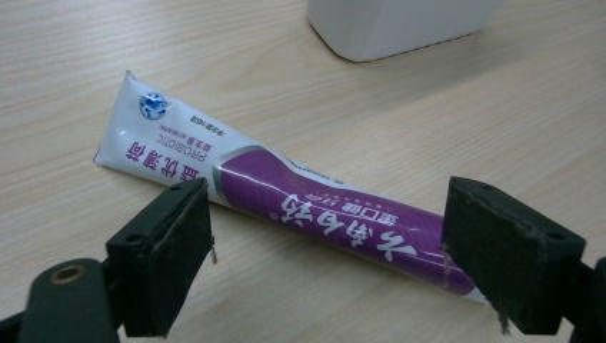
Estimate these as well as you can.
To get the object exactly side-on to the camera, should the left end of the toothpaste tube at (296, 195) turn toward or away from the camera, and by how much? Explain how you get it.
Ends: left (108, 109); right (487, 283)
Axis, right to left (right, down, forward): (-0.90, -0.40, 0.13)
Result: Turn it toward the camera by 10 deg.
